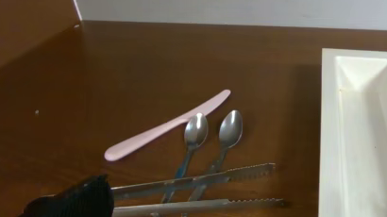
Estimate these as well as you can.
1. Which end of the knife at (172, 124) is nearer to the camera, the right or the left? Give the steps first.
Ends: left (105, 157); right (231, 94)
Axis, right to left (right, down, forward): x=-0.85, y=0.41, z=-0.32
Result: the left end
